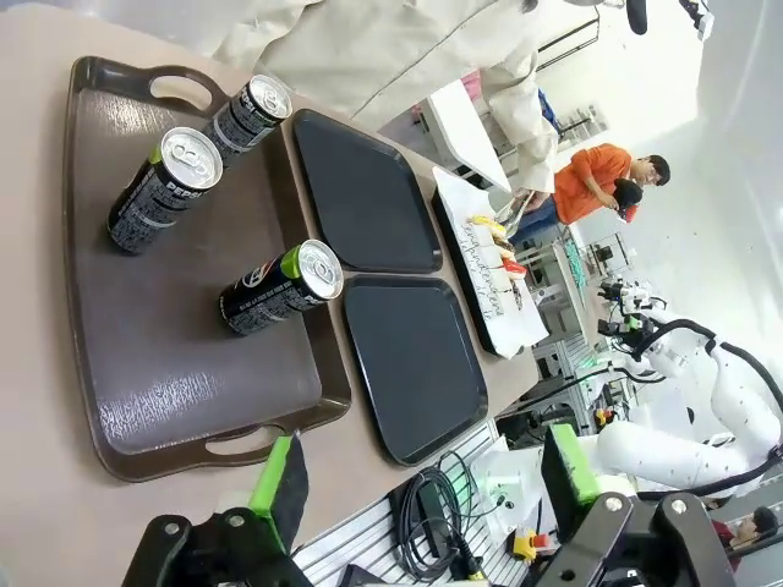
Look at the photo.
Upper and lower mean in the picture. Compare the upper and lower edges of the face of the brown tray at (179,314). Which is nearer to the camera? Lower.
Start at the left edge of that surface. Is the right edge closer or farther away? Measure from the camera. Farther away.
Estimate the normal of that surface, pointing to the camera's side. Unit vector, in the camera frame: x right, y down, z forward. x=0.79, y=-0.33, z=-0.52
